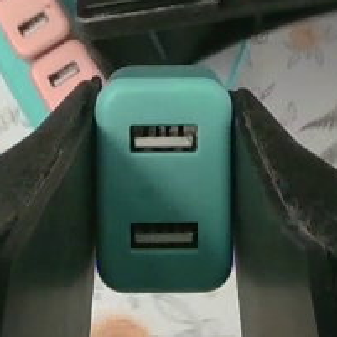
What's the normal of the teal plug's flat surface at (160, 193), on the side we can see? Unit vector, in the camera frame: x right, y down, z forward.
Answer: [0.02, 0.23, -0.97]
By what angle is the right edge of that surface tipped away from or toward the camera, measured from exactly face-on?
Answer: 0°.
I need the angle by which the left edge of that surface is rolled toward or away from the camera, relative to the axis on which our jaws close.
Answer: Toward by 2°.
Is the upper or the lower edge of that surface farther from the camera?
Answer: Lower.
